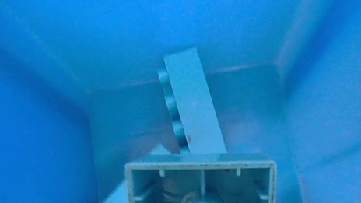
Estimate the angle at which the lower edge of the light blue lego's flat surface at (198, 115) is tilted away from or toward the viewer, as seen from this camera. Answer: 20° toward
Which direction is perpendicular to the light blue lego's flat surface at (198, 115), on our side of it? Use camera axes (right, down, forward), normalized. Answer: x=-0.02, y=-0.39, z=-0.92
